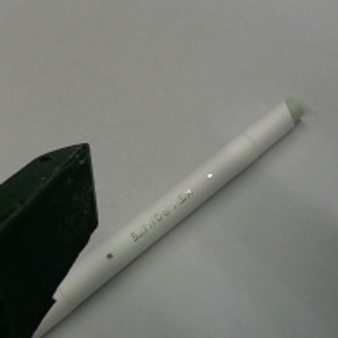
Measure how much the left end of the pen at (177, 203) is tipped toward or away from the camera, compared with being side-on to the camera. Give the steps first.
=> Ends: left (26, 323); right (301, 104)
Axis, right to left (right, down, forward): x=-0.79, y=0.61, z=-0.07
Result: 2 degrees toward
